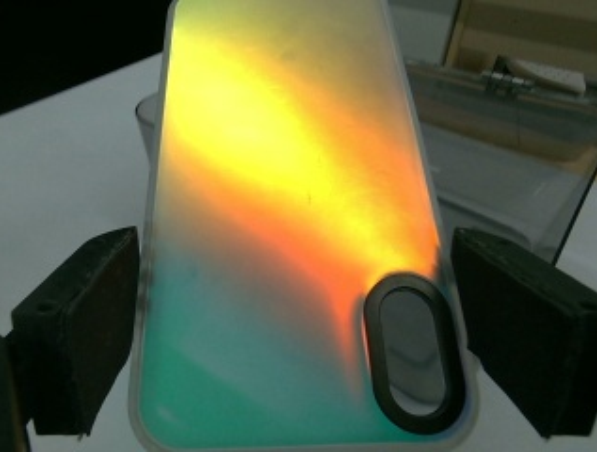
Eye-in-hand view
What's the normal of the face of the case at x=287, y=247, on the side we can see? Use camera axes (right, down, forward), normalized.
(0.11, -0.36, -0.93)
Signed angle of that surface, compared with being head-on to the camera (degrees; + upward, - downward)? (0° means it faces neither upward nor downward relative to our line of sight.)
18
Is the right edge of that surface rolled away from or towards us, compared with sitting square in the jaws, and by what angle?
Away from us by 1°
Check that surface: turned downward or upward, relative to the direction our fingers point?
Upward
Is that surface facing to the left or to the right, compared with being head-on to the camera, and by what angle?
To the right by 5°
